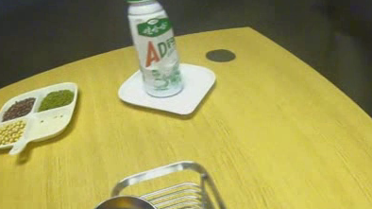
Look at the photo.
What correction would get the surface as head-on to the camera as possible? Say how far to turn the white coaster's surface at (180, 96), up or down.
Turn it down by 56°
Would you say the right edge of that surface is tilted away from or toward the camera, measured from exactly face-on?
Toward the camera
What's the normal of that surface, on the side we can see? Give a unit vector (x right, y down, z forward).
[-0.09, -0.81, -0.58]
